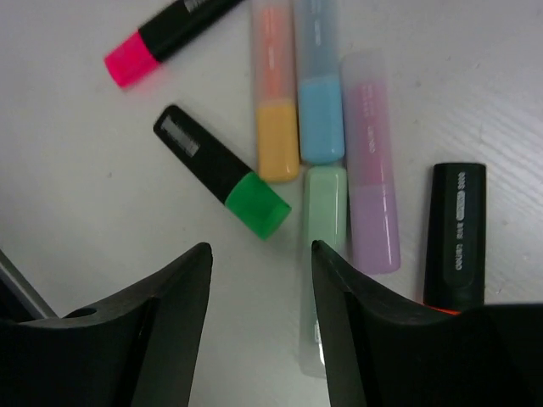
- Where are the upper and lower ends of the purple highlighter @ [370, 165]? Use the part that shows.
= [360, 52] and [379, 274]
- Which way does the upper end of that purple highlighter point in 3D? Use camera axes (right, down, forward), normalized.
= x=-0.06, y=-0.99, z=0.09
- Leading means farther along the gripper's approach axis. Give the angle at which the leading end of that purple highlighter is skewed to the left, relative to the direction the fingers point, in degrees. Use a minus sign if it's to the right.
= 3
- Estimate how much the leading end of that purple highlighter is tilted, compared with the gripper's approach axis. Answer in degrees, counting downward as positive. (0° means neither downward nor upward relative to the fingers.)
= -35
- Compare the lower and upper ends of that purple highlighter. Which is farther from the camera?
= Upper.
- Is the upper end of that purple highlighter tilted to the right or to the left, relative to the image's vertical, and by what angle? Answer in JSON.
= {"direction": "left", "degrees": 5}
